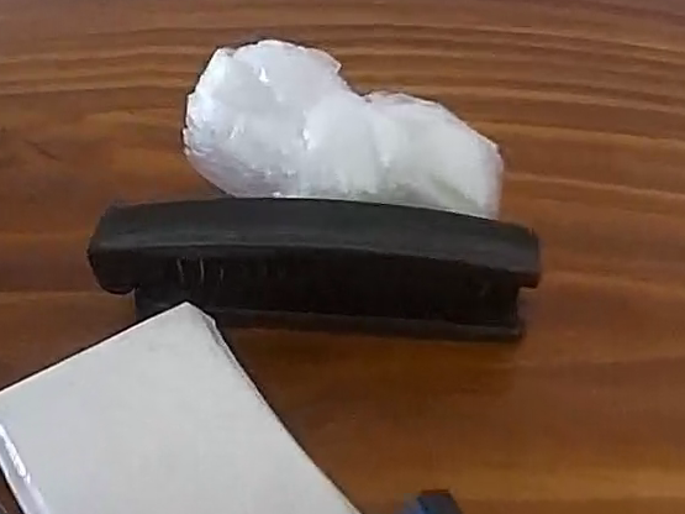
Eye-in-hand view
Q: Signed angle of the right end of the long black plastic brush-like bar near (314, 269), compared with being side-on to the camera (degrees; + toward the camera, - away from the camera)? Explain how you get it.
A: Ends: right (540, 285); left (86, 256)
Axis, left to right (right, down, forward): [1.00, 0.06, 0.00]
Result: 2
